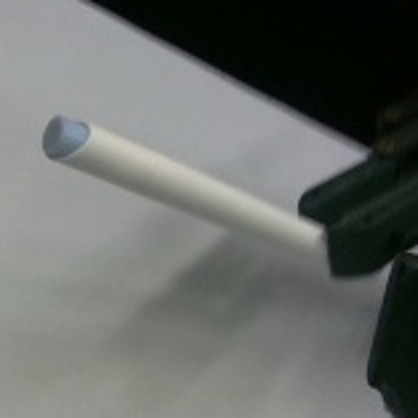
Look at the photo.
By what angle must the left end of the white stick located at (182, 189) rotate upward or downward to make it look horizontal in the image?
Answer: turn it 22° down
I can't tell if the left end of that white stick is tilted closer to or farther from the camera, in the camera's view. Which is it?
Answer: closer
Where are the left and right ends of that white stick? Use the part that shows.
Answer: (44, 133) and (333, 250)
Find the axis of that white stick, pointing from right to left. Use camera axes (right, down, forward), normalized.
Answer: x=-0.68, y=-0.28, z=-0.68
